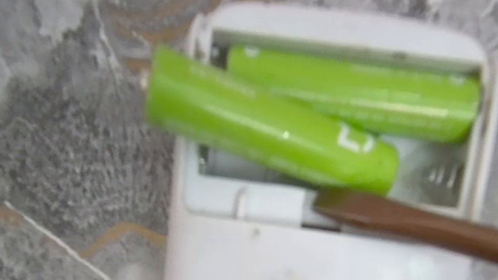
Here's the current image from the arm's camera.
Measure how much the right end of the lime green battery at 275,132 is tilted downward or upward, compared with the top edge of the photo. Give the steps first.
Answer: Ends: right 395,177; left 147,84
Result: 21 deg down.
